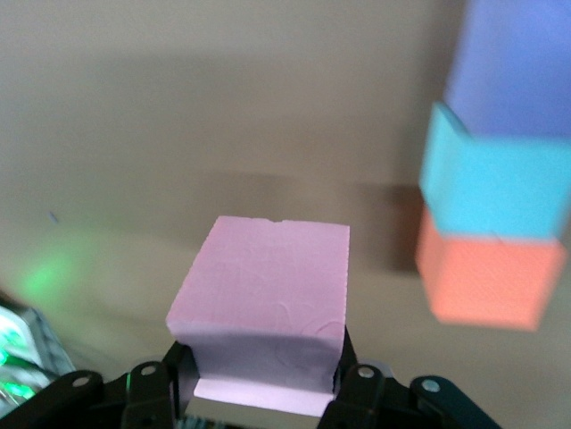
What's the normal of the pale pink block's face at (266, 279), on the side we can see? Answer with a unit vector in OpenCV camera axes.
x=0.01, y=-0.80, z=-0.60
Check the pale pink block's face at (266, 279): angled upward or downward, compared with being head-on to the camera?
up
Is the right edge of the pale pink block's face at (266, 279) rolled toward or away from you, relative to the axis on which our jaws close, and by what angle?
2 deg away
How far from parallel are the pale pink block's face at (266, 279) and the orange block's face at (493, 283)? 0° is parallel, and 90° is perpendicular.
81 deg
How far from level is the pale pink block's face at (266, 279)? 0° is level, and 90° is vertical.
86 deg
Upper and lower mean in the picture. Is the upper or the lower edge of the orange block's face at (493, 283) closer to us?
upper
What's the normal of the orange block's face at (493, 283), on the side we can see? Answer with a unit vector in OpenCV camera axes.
x=-0.14, y=0.47, z=-0.87
